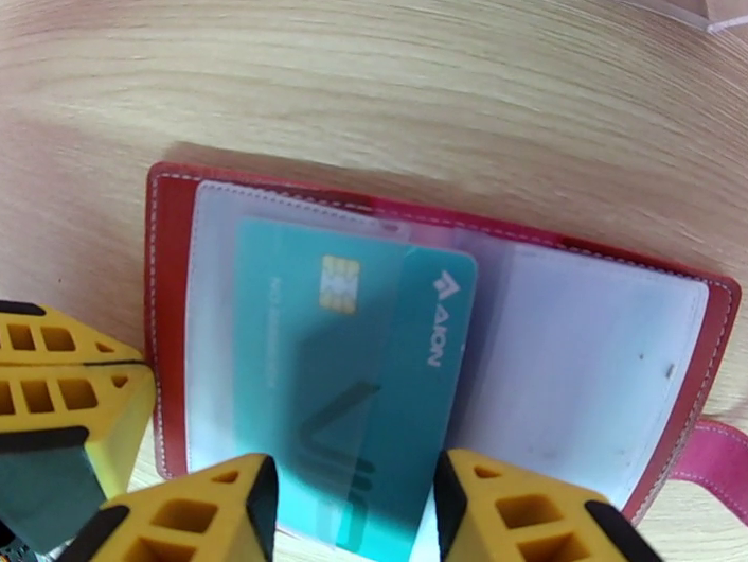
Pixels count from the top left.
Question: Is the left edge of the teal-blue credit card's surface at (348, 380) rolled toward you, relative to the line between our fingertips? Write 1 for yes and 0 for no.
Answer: 0

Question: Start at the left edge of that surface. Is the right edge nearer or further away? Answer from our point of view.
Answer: Nearer

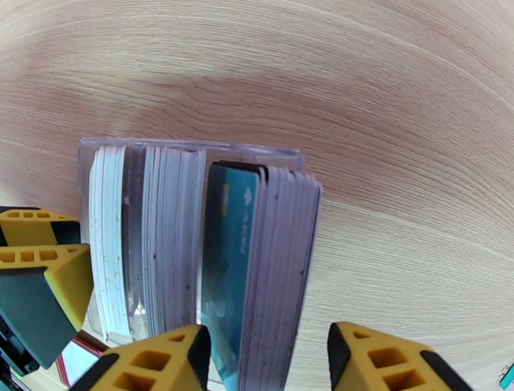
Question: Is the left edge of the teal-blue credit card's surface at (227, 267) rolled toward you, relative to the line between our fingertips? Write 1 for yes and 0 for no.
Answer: 0

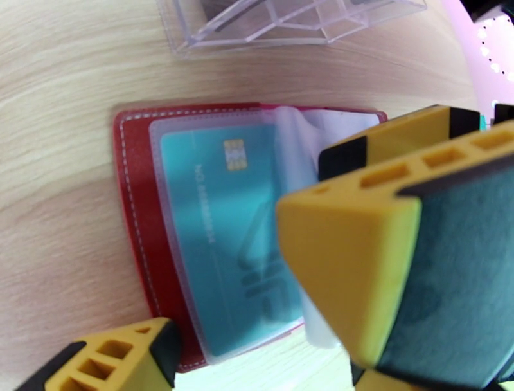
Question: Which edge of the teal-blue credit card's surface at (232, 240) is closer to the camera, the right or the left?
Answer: Left

